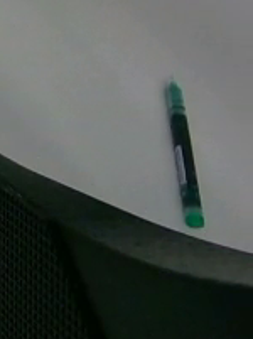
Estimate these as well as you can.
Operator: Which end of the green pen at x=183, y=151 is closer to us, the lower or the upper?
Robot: the lower end
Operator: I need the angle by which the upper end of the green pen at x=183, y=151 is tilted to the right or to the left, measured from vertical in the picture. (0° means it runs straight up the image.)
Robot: 9 degrees to the left
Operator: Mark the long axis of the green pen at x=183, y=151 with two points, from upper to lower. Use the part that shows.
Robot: x=171, y=78 and x=195, y=226
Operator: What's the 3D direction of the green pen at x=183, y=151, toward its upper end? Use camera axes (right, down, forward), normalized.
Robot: x=-0.03, y=-0.83, z=0.55
